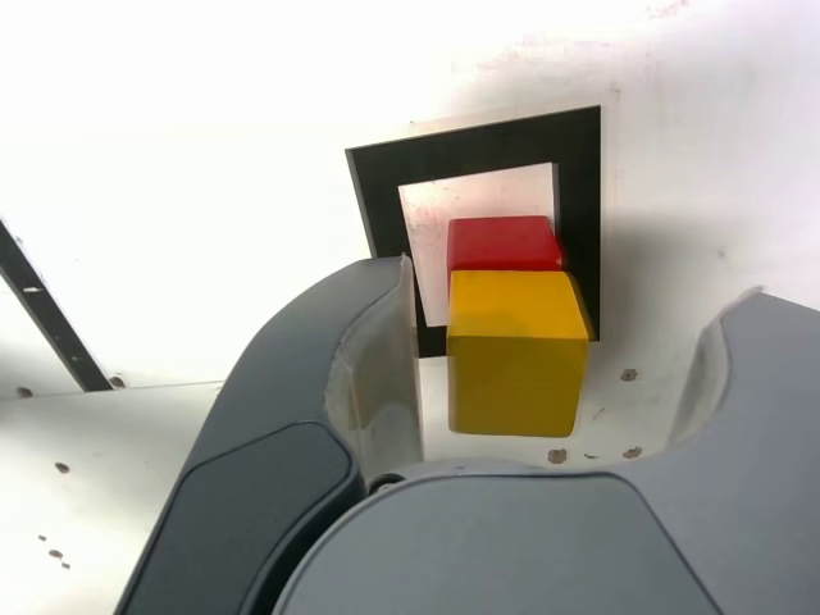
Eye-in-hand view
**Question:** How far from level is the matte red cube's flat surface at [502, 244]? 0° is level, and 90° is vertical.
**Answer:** 89°

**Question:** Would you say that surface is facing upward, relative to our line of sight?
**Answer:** yes

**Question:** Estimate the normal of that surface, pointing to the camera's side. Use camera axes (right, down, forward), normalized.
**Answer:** [-0.07, -0.84, -0.54]

